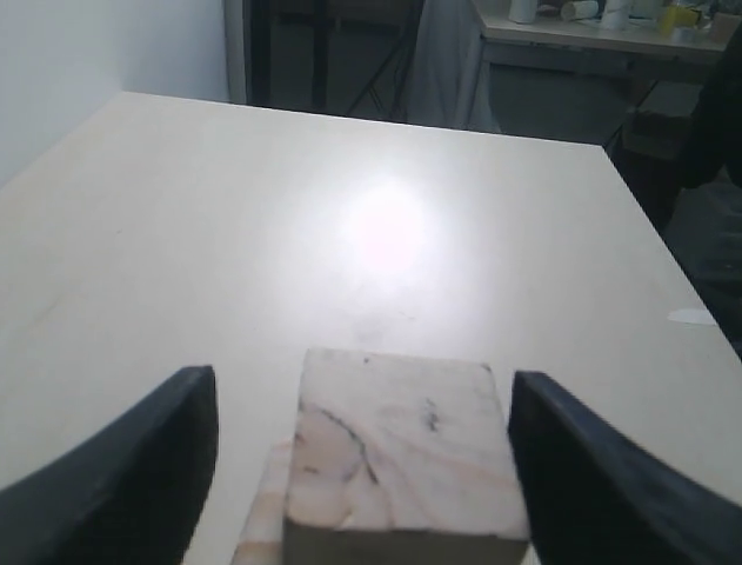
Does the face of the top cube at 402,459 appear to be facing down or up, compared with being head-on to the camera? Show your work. Normal (right, down, forward): x=0.11, y=-0.79, z=-0.60
Result: up
